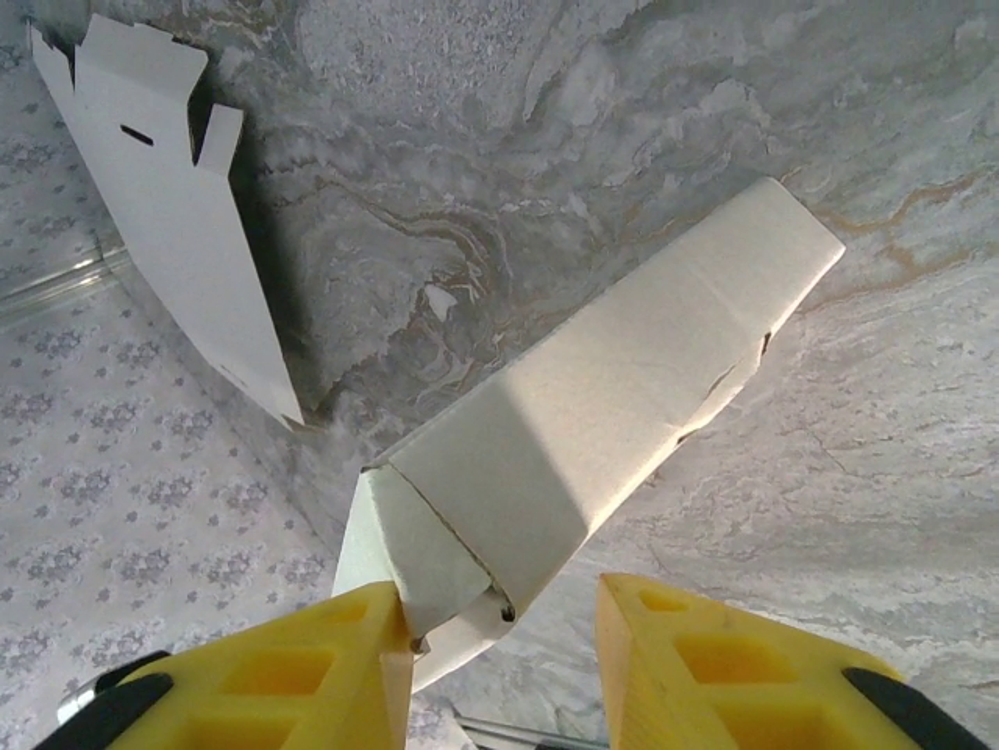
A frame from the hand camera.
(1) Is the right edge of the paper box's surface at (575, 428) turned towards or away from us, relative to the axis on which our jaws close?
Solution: Away
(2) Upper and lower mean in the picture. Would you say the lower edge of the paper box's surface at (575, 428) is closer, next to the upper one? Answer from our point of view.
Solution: Yes
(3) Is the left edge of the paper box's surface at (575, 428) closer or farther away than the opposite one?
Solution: Closer
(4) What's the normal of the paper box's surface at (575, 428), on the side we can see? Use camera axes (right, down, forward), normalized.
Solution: [0.22, -0.48, -0.85]
